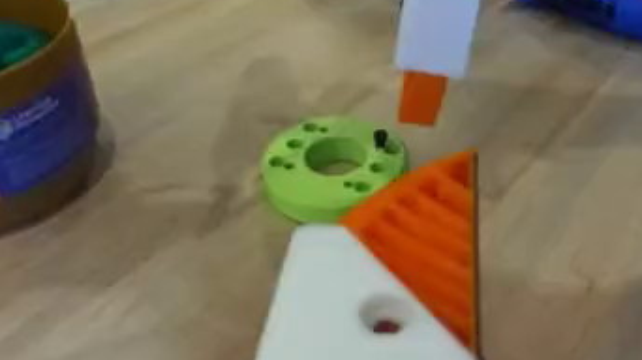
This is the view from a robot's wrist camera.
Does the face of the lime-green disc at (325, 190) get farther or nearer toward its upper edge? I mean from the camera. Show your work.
Normal (right, down, forward): (-0.10, -0.75, -0.65)
Result: Farther.
